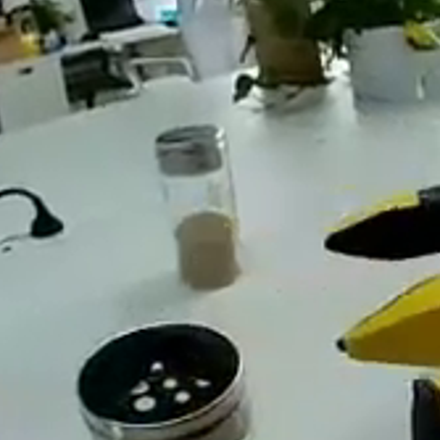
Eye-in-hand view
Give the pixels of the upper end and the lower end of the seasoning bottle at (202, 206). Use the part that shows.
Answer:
(188, 125) and (215, 287)
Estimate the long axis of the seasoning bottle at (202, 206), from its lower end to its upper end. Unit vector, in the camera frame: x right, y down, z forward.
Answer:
x=-0.15, y=-0.92, z=-0.37
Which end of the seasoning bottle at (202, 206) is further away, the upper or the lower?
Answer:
the lower end
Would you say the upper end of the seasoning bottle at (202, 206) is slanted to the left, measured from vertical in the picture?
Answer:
yes
